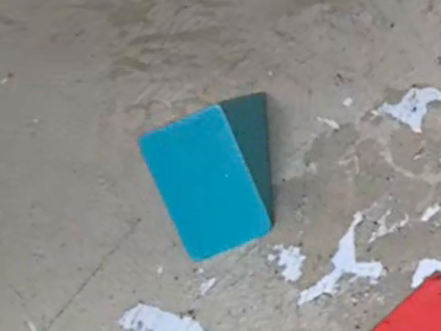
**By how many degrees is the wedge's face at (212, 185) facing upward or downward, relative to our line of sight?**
down by 9 deg

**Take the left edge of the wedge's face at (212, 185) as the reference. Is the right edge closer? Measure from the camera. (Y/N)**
Y

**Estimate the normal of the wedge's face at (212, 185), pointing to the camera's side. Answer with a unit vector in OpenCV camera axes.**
x=-0.36, y=0.13, z=-0.92

